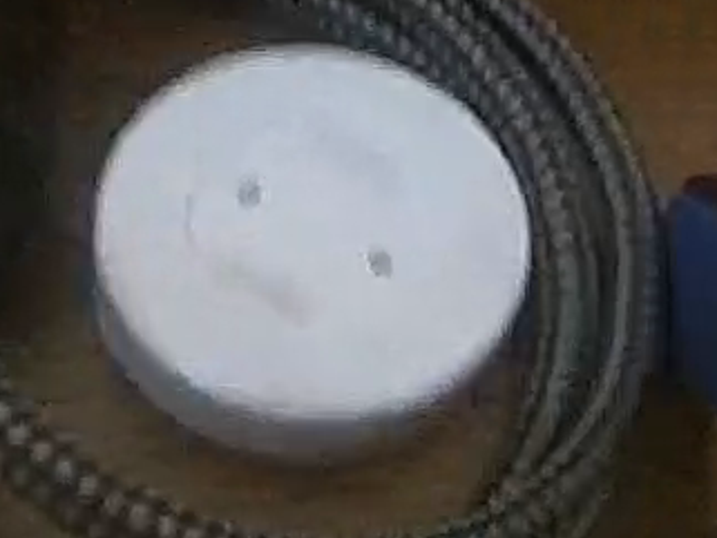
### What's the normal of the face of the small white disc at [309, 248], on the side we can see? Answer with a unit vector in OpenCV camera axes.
(0.11, -0.49, -0.87)

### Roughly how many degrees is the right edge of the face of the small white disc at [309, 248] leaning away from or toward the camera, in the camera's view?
Away by 6°

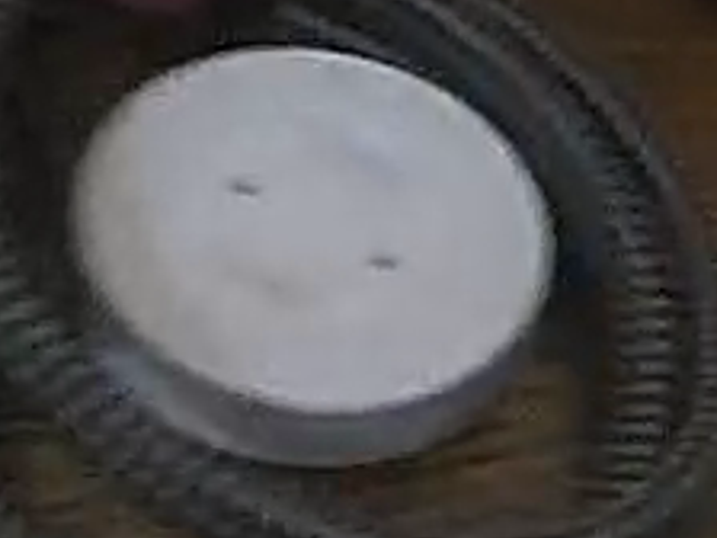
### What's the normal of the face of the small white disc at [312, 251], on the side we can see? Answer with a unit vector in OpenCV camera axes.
(0.14, -0.61, -0.78)

